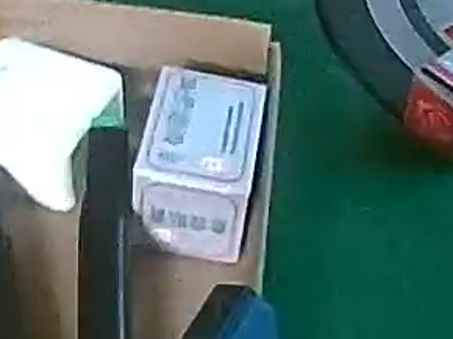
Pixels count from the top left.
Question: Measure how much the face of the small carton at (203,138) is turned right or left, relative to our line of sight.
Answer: Left by 7 degrees.

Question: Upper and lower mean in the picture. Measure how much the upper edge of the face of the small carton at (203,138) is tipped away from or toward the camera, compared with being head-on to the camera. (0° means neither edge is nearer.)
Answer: Away by 43 degrees.

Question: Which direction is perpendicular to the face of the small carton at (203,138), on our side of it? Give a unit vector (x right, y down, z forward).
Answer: [-0.07, -0.66, -0.75]

